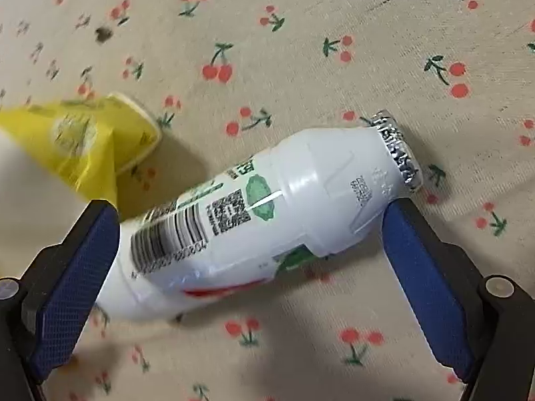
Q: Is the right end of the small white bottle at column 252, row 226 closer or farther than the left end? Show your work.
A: Ends: right column 406, row 142; left column 93, row 296
Axis, left to right (right, down, forward): [0.87, -0.45, -0.22]
Result: Closer.
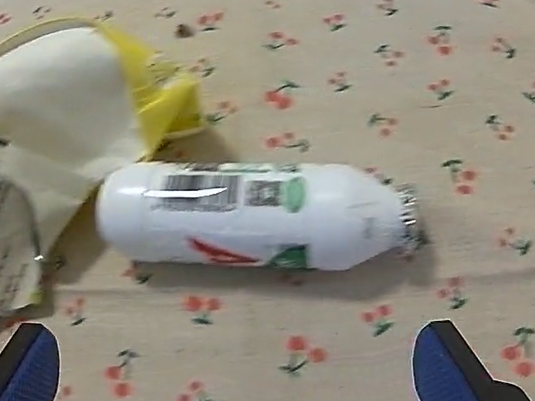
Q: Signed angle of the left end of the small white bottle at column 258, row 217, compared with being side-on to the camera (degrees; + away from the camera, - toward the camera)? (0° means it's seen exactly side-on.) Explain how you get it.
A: Ends: left column 96, row 214; right column 420, row 219
Axis, right to left (right, down, forward): [-0.99, -0.01, 0.14]
Result: 10
